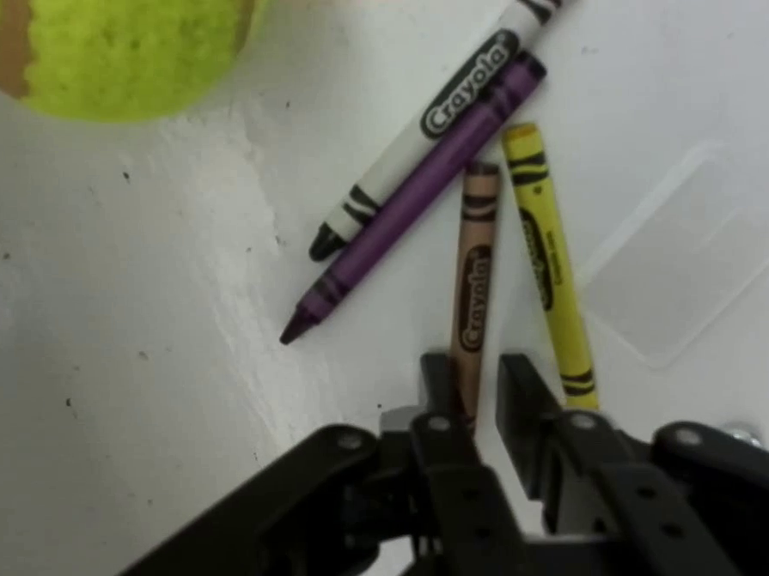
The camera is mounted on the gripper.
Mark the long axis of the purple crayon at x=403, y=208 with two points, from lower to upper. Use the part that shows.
x=283, y=343 and x=536, y=58
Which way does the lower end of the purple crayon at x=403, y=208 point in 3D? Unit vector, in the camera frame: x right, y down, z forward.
[-0.66, 0.73, 0.17]
